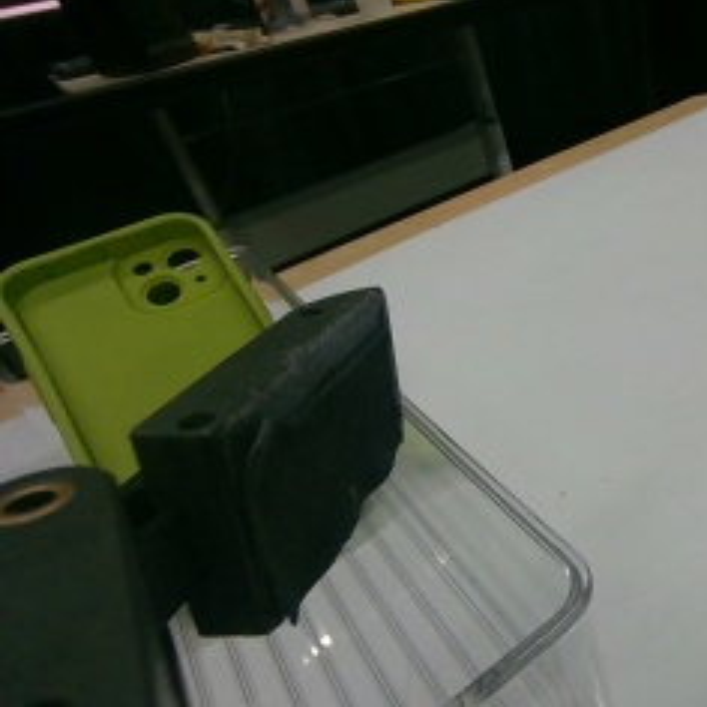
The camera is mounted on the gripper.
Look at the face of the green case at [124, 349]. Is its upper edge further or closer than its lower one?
Further

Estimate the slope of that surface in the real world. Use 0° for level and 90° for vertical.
30°

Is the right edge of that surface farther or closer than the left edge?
Closer

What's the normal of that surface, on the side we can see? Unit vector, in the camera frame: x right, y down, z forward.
[-0.16, -0.53, -0.83]

